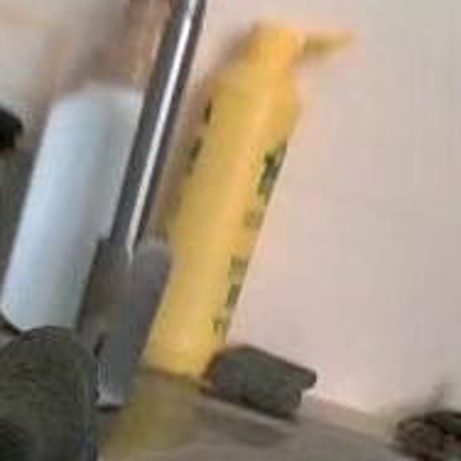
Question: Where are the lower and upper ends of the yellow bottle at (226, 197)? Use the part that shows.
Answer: (172, 373) and (281, 15)

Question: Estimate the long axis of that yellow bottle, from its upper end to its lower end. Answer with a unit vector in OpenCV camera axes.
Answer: [-0.29, 0.96, -0.01]

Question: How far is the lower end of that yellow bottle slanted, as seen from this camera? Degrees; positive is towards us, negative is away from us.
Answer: 2

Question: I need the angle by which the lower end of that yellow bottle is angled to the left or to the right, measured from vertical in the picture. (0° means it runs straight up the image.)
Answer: 17 deg left

